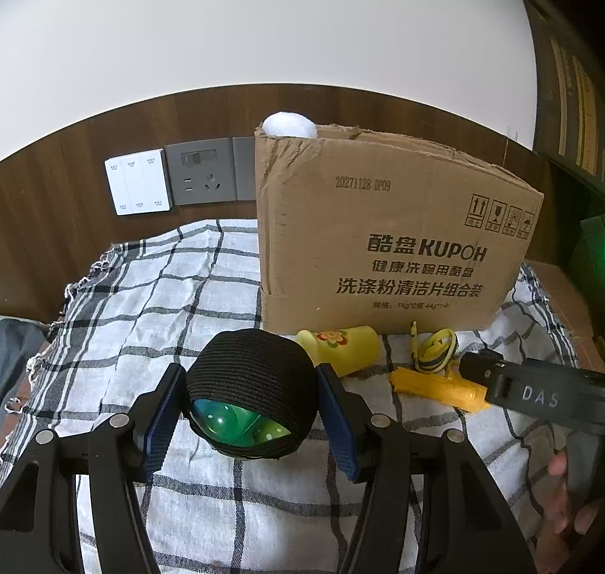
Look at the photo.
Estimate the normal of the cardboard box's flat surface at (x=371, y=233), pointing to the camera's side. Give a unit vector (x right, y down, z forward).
[0.07, 0.62, -0.79]
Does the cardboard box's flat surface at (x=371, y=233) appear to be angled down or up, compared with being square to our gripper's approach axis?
down
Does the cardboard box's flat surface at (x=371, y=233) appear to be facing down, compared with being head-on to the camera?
yes
